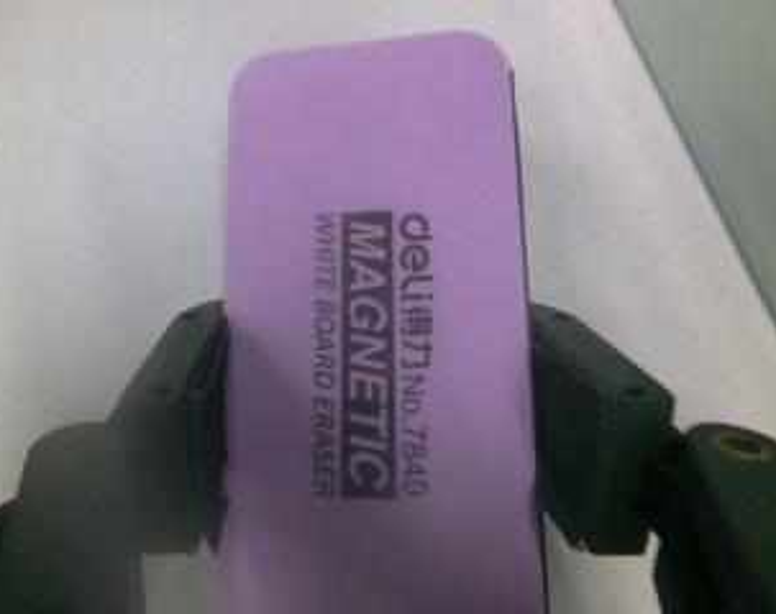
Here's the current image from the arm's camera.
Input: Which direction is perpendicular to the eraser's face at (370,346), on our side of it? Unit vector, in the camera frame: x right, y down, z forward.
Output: [-0.08, -0.15, -0.99]
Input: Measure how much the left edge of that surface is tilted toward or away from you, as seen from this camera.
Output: Away by 6°.
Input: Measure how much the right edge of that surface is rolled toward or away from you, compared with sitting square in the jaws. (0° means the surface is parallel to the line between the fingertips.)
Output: Toward by 12°.
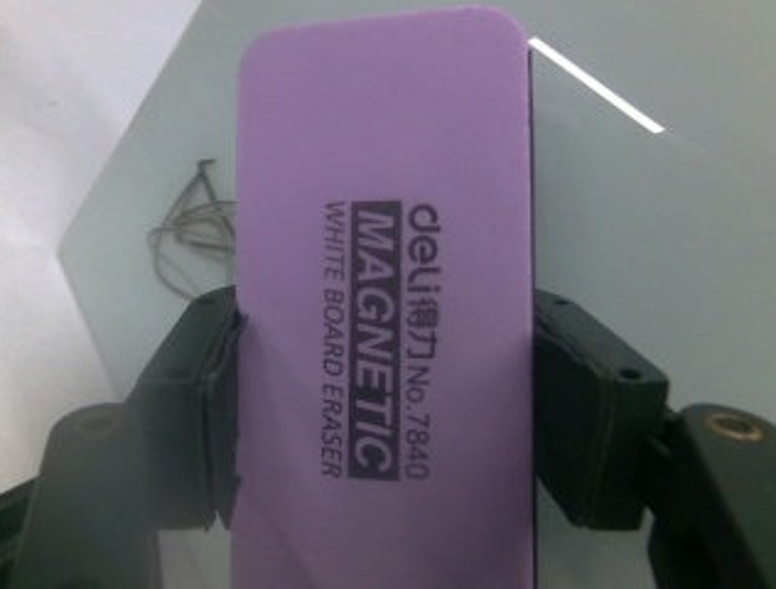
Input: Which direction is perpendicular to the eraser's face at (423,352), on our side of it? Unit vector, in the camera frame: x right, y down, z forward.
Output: [-0.07, -0.04, -1.00]
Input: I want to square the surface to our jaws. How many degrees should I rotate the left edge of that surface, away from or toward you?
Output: Turn it toward me by 11°.
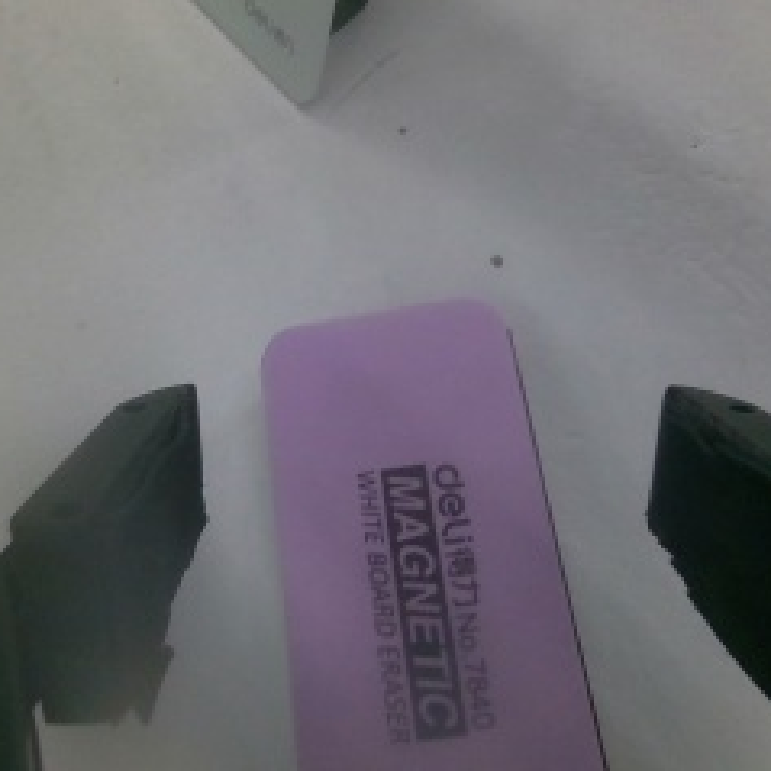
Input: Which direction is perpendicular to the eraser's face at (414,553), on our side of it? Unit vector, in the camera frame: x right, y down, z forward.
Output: [-0.08, -0.31, -0.95]
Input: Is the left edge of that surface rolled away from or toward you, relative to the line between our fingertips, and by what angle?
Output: Away by 7°.
